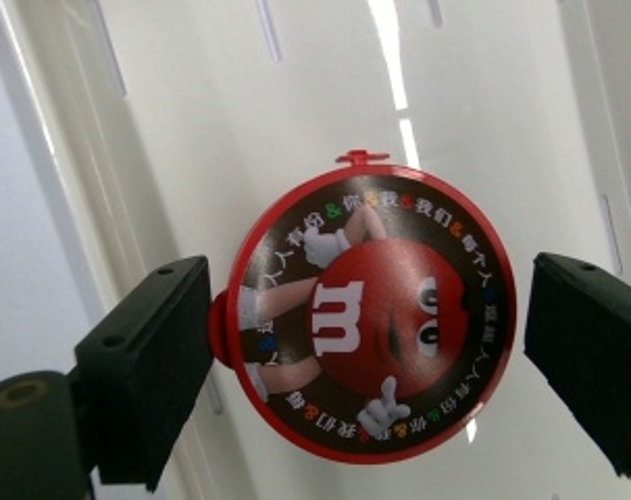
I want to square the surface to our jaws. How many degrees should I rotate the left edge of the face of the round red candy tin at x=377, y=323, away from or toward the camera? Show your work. Normal (right, down, forward): x=0.06, y=0.02, z=-1.00
Line between the fingertips: x=1.00, y=0.01, z=-0.03
Result: Turn it away from the camera by 5°.
